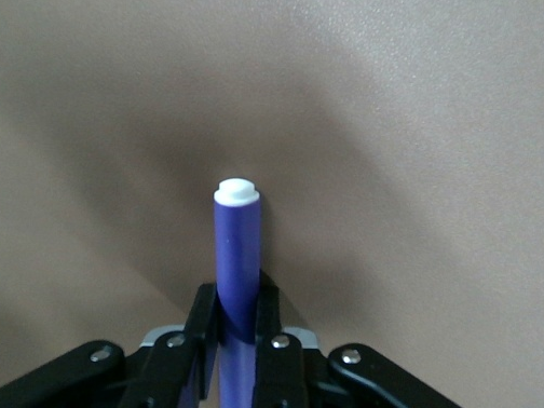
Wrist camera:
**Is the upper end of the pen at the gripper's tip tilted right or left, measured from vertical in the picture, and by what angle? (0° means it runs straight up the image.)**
right by 1 deg

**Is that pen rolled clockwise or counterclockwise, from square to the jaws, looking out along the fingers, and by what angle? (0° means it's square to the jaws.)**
clockwise by 3 deg

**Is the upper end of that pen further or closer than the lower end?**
closer

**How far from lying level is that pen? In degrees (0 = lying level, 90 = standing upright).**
1 deg

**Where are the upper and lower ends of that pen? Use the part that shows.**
(238, 178) and (236, 407)

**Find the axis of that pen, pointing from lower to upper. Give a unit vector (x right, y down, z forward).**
[0.03, -0.93, -0.36]

